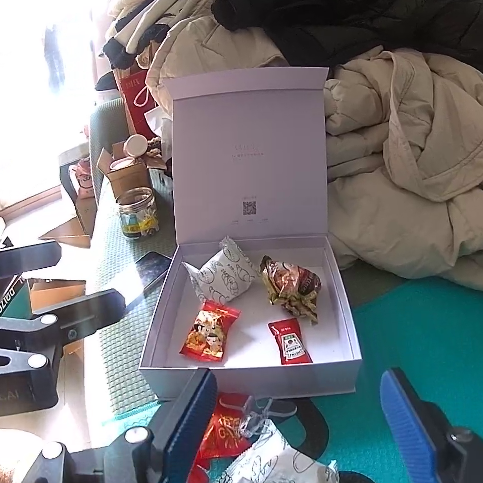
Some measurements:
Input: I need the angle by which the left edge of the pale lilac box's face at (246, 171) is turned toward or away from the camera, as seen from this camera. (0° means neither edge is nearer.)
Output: 5 degrees away from the camera
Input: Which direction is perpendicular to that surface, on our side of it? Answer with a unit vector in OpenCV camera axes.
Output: x=-0.10, y=0.12, z=-0.99
